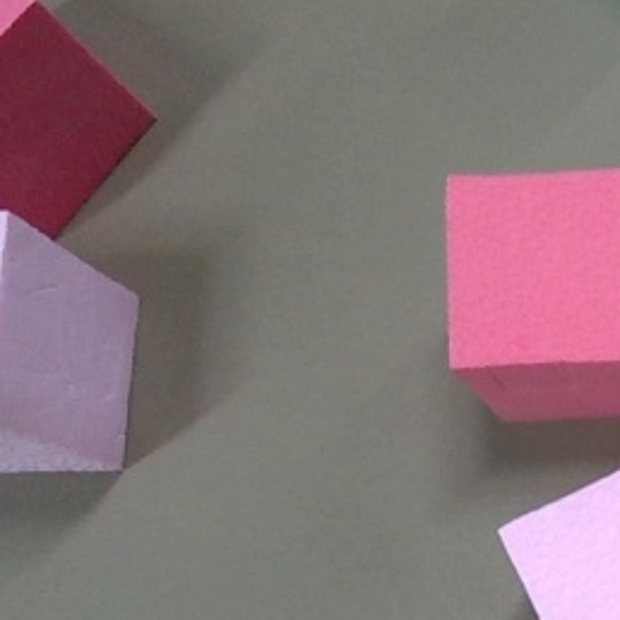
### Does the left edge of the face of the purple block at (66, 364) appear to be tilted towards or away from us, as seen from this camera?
Towards

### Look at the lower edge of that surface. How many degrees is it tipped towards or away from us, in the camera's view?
4 degrees towards

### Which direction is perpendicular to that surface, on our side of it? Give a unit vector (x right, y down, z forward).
[0.91, -0.04, -0.41]

